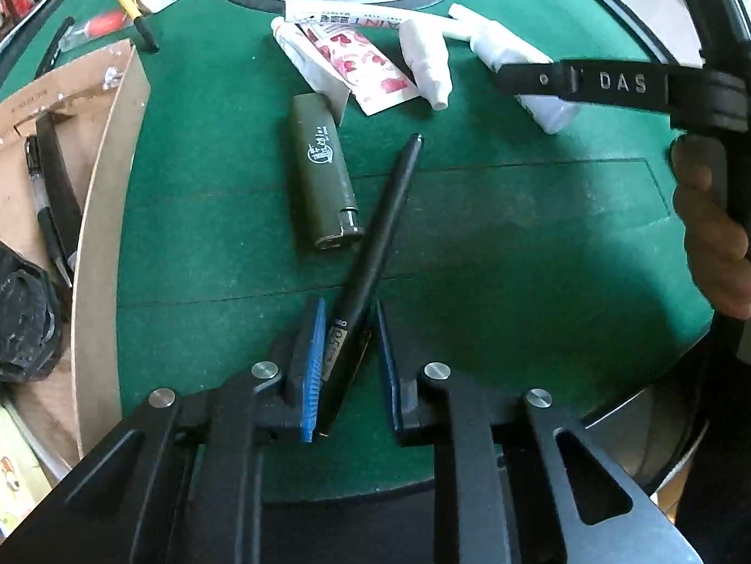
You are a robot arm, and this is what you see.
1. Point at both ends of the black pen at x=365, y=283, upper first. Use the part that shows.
x=411, y=131 and x=314, y=432
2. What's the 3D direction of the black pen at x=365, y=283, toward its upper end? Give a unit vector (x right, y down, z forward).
(0.29, -0.93, 0.25)
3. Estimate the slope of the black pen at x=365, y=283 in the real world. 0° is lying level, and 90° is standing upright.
2°
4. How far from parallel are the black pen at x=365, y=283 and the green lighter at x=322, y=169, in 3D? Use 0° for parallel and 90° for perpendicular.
30°
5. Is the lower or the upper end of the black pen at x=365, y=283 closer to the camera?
The lower end
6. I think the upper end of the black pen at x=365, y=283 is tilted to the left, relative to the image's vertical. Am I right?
No
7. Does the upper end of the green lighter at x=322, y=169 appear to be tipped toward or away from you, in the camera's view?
Away from me
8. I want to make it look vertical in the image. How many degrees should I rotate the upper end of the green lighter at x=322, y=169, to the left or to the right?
Turn it to the right by 12°
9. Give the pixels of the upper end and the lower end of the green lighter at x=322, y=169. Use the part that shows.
x=306, y=93 and x=339, y=245
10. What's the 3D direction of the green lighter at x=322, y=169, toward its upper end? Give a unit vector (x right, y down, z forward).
(-0.23, -0.95, 0.19)
